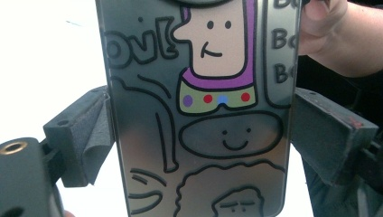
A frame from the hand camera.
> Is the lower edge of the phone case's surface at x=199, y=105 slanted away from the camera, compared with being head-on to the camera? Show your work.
Normal (right, down, forward): x=0.09, y=0.24, z=-0.97
Result: yes
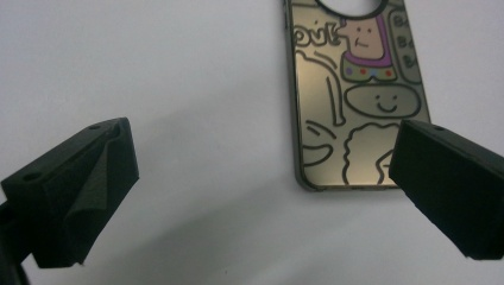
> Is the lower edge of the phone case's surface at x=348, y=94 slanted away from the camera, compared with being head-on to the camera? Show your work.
Normal (right, down, forward): x=0.12, y=-0.27, z=-0.95
Result: no
